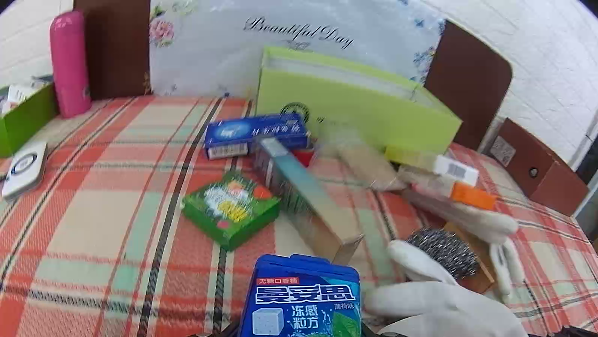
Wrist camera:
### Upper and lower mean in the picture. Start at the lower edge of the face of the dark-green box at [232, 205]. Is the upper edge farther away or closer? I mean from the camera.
Farther away.

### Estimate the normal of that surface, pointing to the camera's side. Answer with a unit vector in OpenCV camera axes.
x=0.21, y=-0.80, z=-0.56

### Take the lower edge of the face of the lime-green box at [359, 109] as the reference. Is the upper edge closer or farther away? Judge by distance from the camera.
Closer.

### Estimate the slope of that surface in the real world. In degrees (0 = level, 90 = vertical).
88°.

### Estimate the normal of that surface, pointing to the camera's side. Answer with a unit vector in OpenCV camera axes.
x=0.07, y=0.60, z=-0.80

